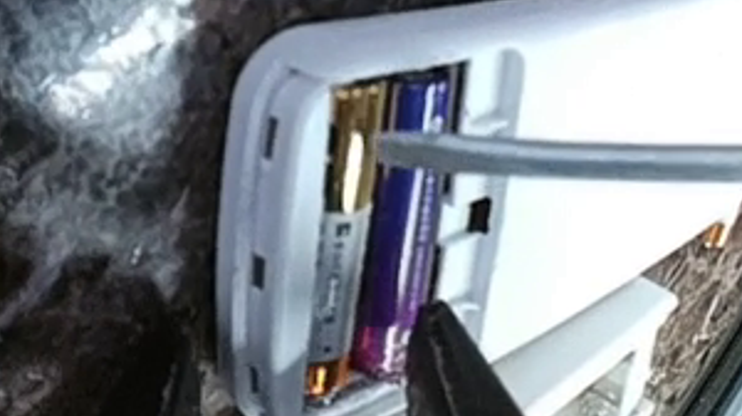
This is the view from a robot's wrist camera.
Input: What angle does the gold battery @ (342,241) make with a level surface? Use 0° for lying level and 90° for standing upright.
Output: 1°
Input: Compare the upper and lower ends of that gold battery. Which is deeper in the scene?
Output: the lower end
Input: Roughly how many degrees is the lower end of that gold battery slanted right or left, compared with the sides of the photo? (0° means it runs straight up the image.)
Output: left by 6°
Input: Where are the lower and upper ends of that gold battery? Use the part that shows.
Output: (324,401) and (359,80)
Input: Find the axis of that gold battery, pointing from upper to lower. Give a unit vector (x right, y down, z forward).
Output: x=-0.10, y=0.89, z=0.44
